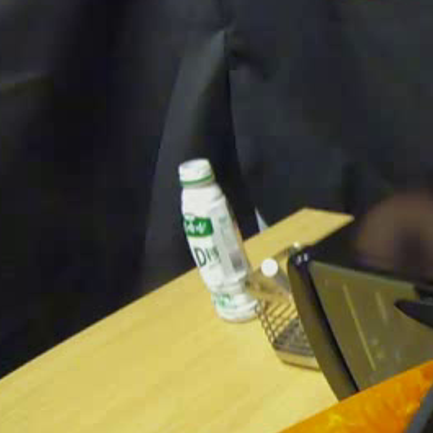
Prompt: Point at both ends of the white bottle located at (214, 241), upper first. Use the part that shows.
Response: (193, 160) and (243, 321)

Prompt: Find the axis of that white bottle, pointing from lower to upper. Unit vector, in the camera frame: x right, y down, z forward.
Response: x=-0.23, y=-0.95, z=-0.20

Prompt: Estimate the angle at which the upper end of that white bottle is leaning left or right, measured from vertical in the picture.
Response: 17 deg left

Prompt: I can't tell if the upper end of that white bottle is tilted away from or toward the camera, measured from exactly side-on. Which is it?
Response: Toward

